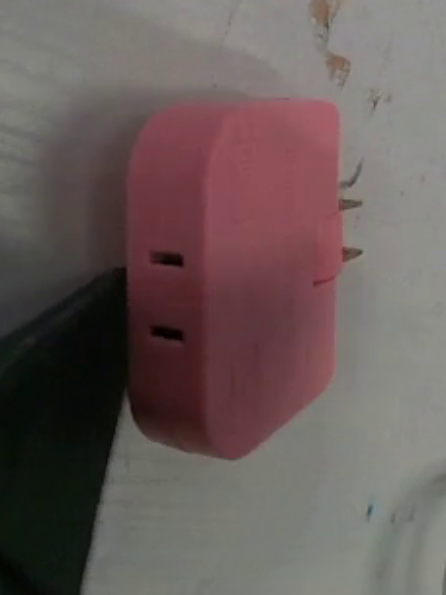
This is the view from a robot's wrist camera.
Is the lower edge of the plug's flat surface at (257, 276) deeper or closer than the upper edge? Deeper.
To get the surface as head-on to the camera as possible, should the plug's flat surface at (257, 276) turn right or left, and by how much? Turn it 54 deg left.
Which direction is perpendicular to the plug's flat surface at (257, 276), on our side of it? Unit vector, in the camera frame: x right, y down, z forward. [0.78, 0.12, -0.62]
